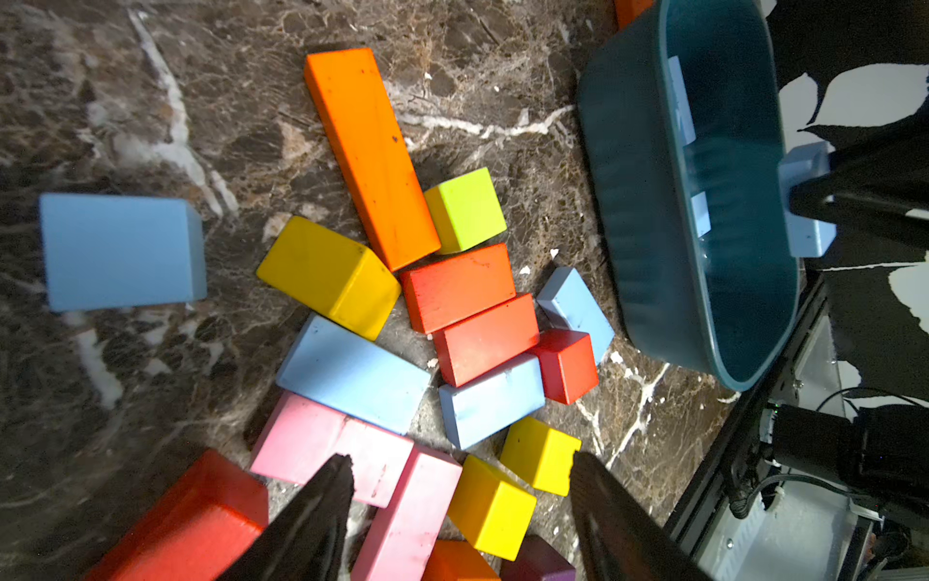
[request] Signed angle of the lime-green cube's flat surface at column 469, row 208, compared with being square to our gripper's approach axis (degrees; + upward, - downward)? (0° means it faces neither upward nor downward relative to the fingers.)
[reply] 27
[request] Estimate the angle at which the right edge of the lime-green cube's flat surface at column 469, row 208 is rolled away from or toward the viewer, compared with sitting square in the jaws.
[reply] 29 degrees away.
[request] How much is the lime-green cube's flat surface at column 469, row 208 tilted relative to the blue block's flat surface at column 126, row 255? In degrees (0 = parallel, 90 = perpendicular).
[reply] 1 degree.
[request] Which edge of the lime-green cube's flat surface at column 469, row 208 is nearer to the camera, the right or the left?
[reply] Left.
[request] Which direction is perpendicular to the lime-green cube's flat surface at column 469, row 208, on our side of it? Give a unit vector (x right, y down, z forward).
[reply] [0.51, 0.01, -0.86]
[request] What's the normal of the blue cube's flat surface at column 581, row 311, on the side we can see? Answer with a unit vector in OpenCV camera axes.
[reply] [0.51, 0.02, -0.86]
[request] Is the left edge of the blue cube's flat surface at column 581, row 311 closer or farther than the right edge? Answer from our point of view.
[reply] Closer.
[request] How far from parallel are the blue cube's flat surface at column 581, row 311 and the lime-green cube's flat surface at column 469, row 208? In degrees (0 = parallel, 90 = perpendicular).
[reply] 1 degree.
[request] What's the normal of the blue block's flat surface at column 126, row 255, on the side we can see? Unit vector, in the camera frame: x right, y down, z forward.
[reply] [0.49, 0.01, -0.87]
